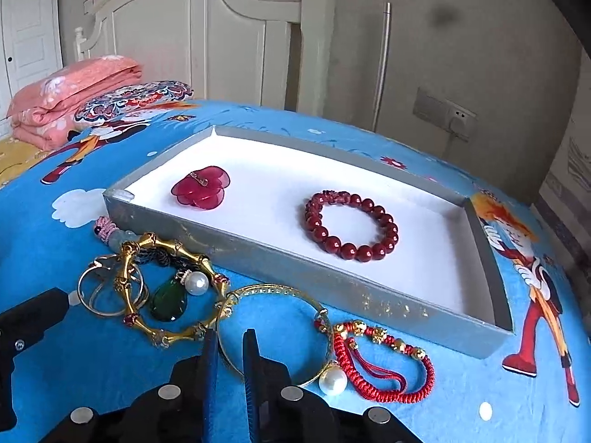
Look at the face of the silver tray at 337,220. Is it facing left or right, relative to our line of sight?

right

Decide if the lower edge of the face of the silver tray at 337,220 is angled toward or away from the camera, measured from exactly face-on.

toward

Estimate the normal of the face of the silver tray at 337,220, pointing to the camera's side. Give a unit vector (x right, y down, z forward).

x=0.15, y=-0.77, z=-0.62

